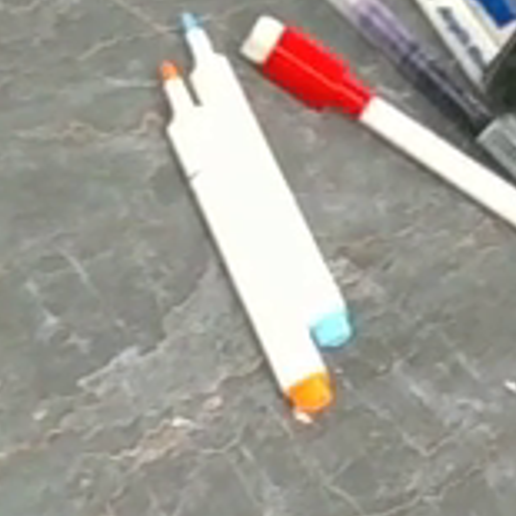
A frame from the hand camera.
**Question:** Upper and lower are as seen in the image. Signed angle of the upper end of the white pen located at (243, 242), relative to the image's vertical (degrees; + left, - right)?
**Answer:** 24

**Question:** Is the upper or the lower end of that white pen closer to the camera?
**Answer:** lower

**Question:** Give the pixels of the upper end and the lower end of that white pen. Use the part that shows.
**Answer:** (165, 64) and (318, 412)

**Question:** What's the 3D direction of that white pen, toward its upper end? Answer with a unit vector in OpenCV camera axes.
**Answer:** x=-0.36, y=-0.83, z=0.43

